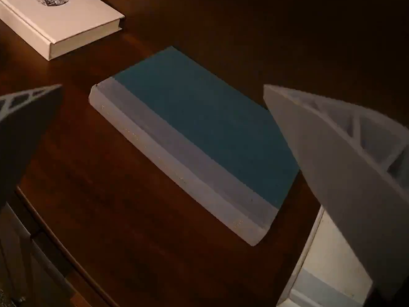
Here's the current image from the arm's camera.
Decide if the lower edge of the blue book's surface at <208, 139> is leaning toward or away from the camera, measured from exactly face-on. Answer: Toward the camera.
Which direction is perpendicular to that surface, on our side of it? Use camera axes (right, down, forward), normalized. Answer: (0.32, -0.59, -0.74)
